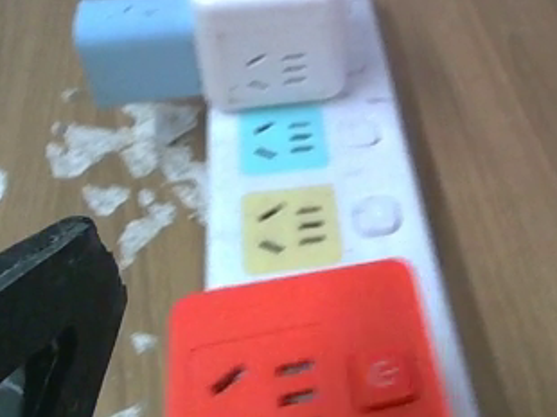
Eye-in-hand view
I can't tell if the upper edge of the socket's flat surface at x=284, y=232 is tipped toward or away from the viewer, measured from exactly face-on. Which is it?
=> away
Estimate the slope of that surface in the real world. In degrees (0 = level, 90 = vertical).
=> 1°
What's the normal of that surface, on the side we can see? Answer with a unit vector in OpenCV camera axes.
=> [-0.03, -0.57, -0.82]
